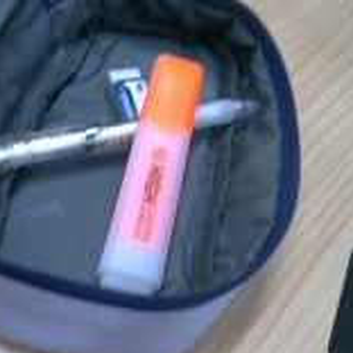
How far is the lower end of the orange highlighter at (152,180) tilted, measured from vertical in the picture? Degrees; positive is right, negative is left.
-14
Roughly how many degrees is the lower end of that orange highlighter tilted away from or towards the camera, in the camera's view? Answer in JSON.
{"direction": "towards", "degrees": 34}
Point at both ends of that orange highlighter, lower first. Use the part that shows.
(124,293) and (182,55)
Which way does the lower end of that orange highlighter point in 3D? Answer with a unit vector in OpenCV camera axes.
(-0.17, 0.83, -0.54)
